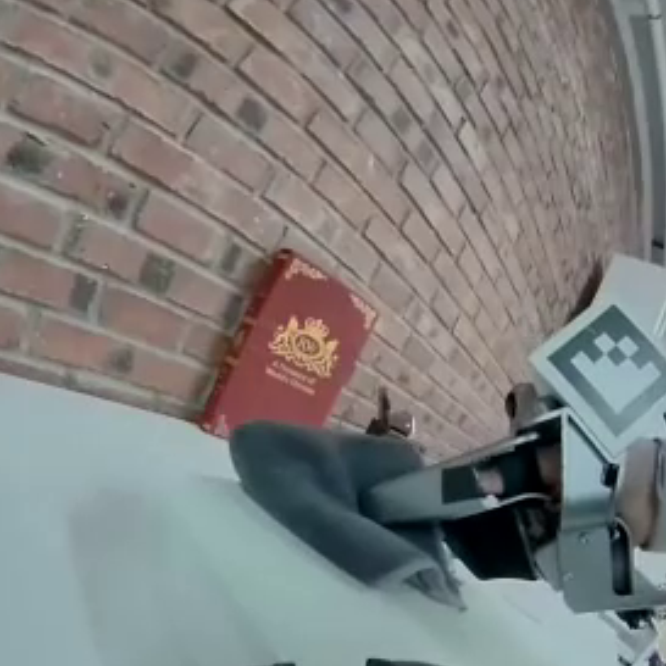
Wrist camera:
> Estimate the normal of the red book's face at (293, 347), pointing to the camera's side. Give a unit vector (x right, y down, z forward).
(0.48, 0.12, -0.87)
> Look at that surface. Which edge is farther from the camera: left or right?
the right edge
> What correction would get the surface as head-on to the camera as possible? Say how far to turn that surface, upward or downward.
turn it 9° upward
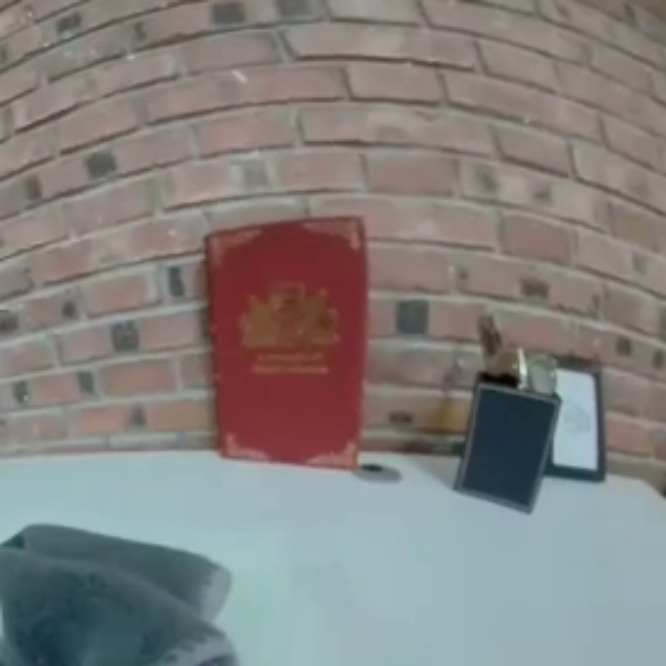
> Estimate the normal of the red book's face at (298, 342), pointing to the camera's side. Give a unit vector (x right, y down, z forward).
(-0.04, 0.05, -1.00)
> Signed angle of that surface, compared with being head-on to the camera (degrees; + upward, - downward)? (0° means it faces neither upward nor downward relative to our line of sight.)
-4
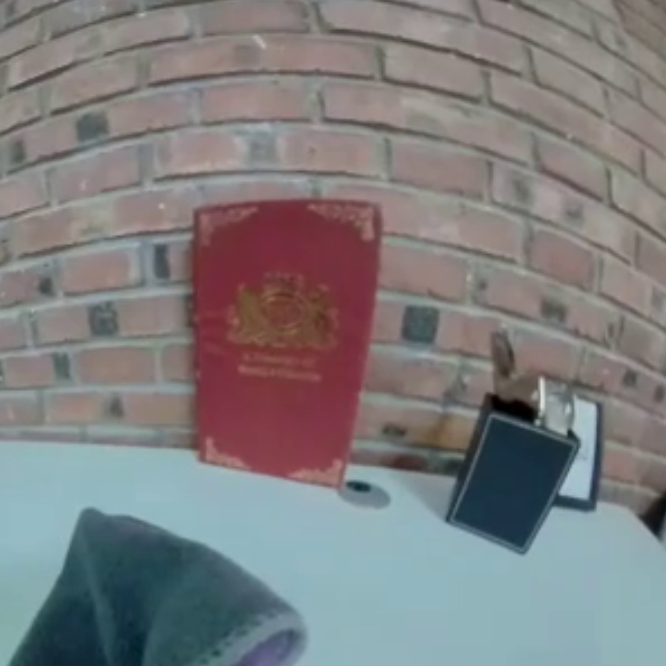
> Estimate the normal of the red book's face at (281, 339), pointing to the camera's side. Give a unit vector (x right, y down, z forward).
(-0.05, 0.07, -1.00)
